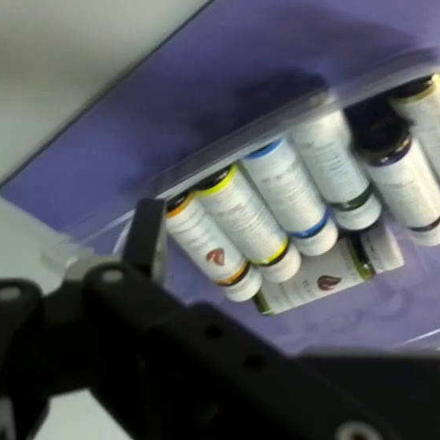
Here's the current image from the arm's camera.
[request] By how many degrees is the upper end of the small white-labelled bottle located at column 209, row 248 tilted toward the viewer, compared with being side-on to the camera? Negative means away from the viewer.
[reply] 43
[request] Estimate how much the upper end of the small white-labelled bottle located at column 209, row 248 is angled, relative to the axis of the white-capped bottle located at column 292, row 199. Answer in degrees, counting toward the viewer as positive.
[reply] -2
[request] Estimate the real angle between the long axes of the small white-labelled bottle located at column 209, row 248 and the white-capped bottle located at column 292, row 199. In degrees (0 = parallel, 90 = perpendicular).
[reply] 2°.
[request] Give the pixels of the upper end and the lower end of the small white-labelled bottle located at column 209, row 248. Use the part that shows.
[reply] column 168, row 201 and column 252, row 297
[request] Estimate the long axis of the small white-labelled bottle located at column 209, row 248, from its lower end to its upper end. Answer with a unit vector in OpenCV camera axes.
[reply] [-0.47, -0.58, -0.66]
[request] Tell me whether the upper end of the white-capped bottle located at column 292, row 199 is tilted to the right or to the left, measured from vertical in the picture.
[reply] To the left.
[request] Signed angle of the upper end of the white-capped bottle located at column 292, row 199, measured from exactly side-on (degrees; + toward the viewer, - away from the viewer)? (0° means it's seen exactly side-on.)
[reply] 46
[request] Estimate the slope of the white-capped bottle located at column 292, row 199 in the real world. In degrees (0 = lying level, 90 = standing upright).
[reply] 4°.
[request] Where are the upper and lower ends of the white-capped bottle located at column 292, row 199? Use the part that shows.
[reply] column 260, row 147 and column 324, row 252
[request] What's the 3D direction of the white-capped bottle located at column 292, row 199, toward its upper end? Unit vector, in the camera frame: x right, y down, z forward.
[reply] [-0.44, -0.58, -0.68]
